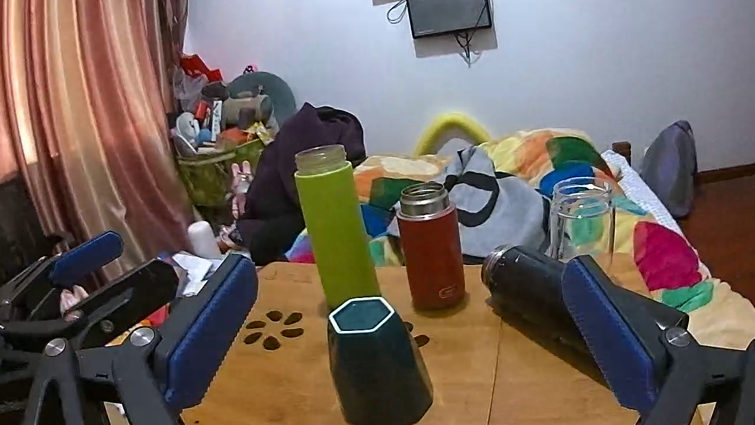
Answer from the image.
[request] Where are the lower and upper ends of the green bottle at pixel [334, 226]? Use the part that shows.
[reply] [354, 304] and [317, 147]
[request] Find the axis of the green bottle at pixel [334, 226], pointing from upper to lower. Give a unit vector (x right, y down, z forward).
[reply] (0.18, 0.93, 0.31)
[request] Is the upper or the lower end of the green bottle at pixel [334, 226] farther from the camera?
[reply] lower
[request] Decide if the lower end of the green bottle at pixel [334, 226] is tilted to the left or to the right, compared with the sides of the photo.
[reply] right
